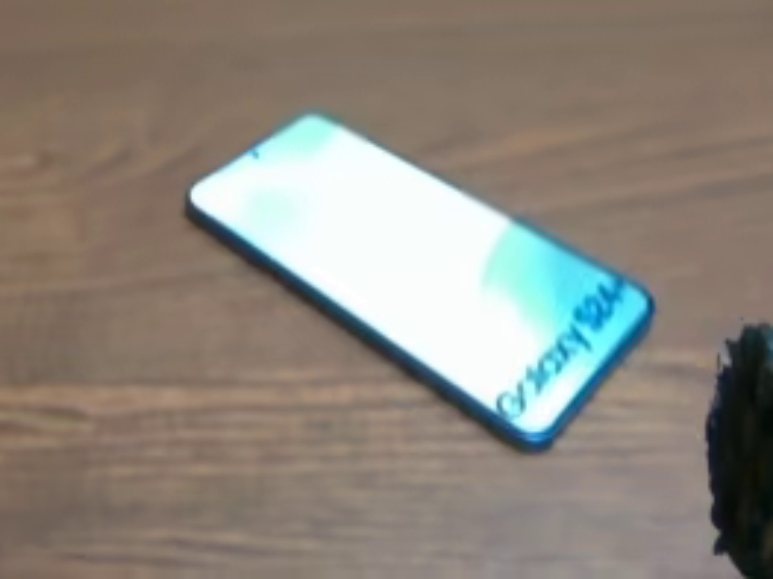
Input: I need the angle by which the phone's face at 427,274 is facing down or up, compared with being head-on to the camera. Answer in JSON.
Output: {"direction": "up", "degrees": 44}
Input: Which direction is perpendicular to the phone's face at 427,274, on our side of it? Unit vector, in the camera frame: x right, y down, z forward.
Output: (0.03, -0.68, -0.73)
